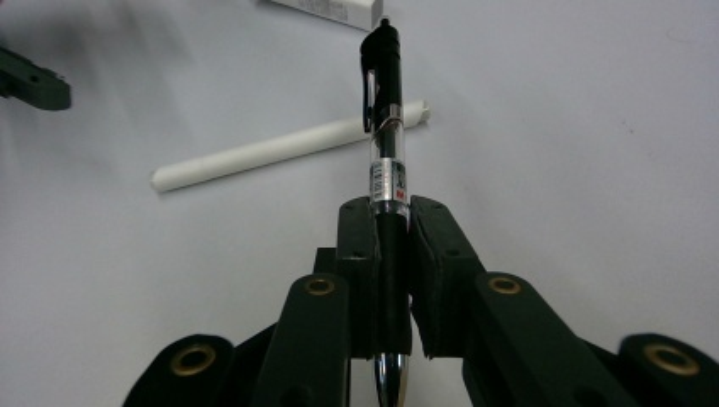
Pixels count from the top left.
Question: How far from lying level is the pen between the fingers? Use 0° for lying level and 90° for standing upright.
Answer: 3°.

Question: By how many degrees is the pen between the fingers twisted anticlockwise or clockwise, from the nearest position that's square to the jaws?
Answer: 0°.

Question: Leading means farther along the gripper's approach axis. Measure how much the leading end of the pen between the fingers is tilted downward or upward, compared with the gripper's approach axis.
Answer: Upward by 49°.

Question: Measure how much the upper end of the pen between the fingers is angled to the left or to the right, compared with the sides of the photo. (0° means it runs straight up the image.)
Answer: To the left by 2°.

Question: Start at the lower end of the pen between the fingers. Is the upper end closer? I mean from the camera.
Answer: Nope.

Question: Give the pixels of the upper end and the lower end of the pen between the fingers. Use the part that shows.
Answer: (382, 19) and (396, 406)

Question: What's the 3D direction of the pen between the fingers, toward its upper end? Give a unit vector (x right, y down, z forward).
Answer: x=0.00, y=-0.92, z=0.39

